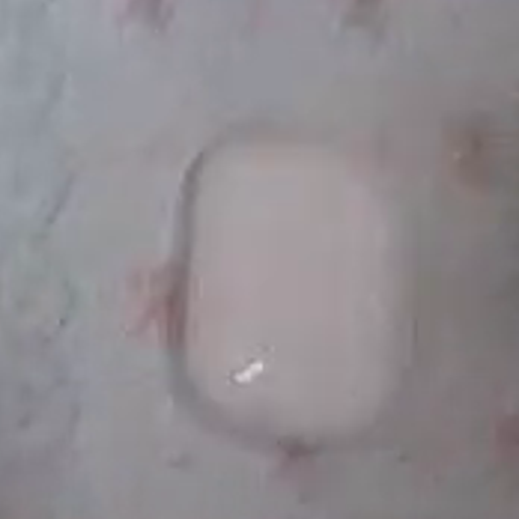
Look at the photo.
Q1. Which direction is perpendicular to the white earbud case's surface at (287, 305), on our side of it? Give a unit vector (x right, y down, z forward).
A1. [0.49, -0.29, -0.82]

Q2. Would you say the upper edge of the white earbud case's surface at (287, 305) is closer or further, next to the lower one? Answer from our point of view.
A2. Further.

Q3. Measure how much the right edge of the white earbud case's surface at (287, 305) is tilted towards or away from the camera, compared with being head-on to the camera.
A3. Away from the camera by 31 degrees.

